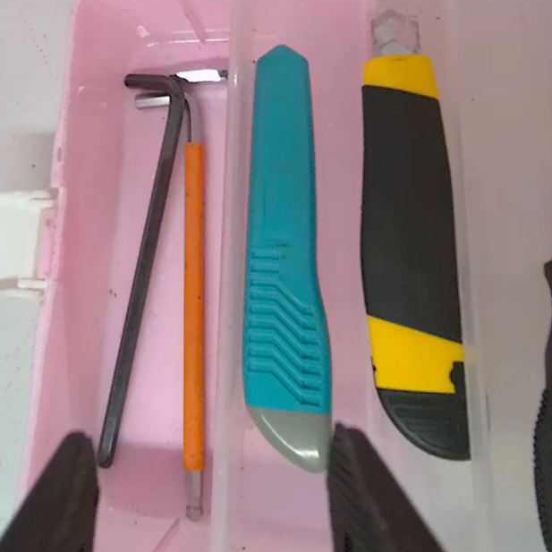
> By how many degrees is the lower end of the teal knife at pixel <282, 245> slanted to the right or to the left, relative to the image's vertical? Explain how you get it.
Ends: lower <285, 471>; upper <279, 46>
Result: Right by 1°
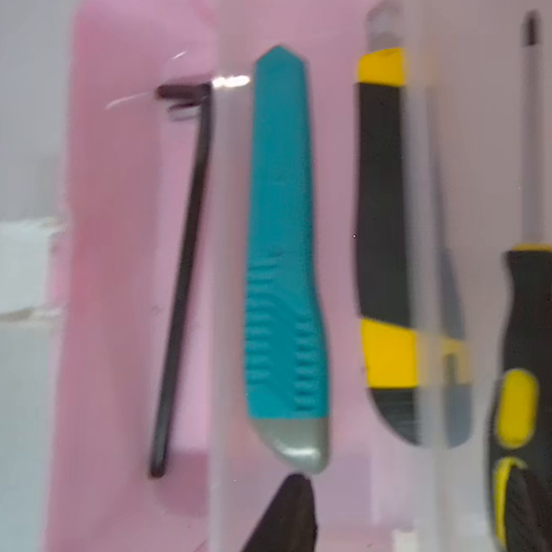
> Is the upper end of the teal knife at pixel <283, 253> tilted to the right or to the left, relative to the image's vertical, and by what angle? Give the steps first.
Ends: upper <279, 45>; lower <287, 477>
Result: Left by 1°
